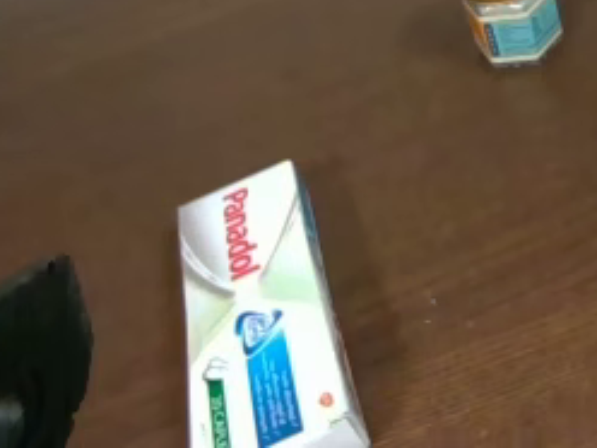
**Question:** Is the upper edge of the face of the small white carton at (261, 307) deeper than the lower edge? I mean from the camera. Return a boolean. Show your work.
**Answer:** Normal (right, down, forward): [-0.39, -0.62, -0.68]
Result: True

